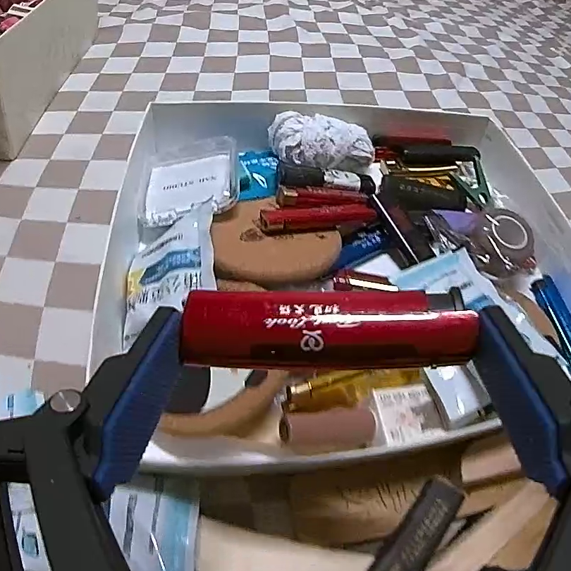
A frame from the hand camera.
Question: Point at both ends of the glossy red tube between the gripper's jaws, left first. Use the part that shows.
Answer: (x=181, y=327) and (x=478, y=324)

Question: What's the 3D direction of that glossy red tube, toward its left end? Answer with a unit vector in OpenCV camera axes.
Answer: (-1.00, 0.00, 0.08)

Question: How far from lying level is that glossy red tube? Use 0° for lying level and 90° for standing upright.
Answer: 9 degrees

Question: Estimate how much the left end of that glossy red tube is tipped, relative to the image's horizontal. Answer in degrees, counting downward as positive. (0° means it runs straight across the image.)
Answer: 1

